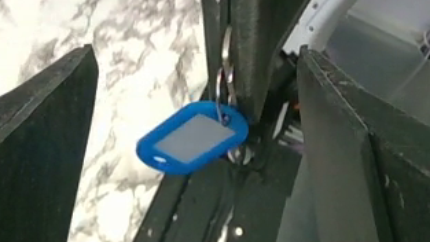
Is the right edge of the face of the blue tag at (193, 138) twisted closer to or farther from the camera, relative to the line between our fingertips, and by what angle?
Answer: 14° closer
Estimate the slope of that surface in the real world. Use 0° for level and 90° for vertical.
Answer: 81°
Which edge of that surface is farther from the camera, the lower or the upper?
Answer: lower
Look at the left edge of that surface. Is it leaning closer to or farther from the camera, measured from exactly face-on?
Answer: farther
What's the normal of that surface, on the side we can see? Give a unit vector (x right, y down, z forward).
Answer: (-0.25, 0.68, -0.69)
